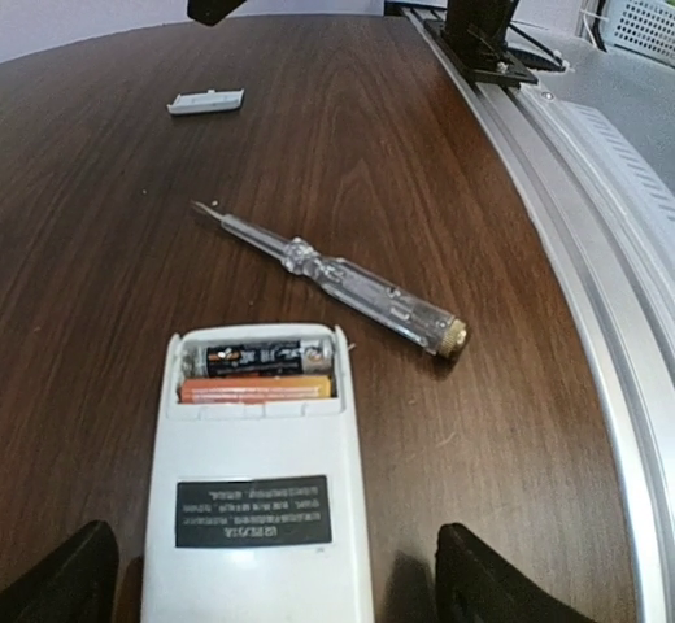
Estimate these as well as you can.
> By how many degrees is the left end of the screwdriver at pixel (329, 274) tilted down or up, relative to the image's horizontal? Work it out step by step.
Ends: left (192, 206); right (463, 347)
Result: 28 deg up
